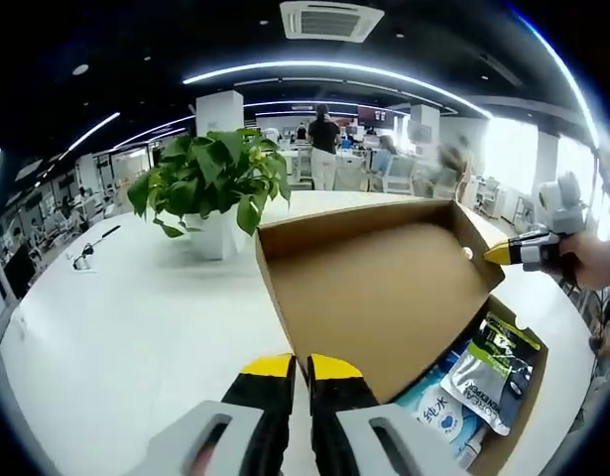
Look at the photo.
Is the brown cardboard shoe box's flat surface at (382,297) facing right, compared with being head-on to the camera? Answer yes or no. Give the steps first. Normal (right, down, forward): (0.13, -0.65, -0.75)
Result: Yes.
